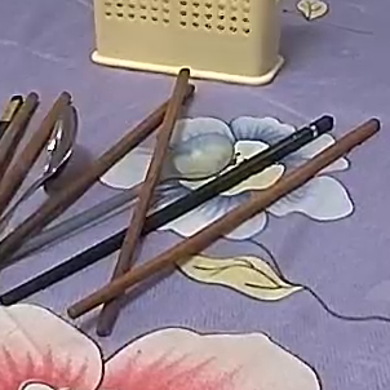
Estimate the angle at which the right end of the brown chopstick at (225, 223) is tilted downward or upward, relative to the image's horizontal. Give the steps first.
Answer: Ends: right (378, 122); left (68, 318)
Result: 32 deg upward.
